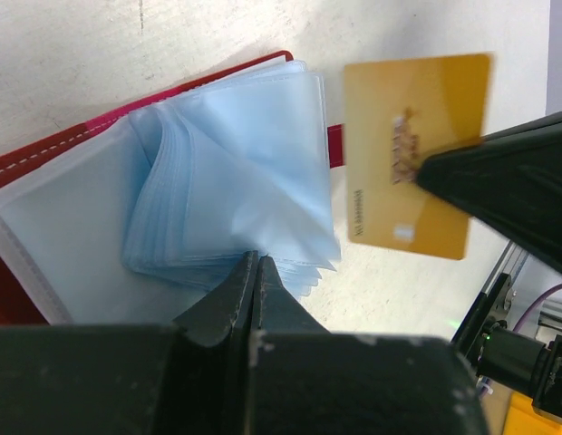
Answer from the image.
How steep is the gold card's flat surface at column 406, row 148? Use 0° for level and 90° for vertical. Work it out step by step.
Normal (right, down, forward): (-0.40, 0.45, -0.80)
Up: (0.67, 0.18, -0.72)
Result: 67°
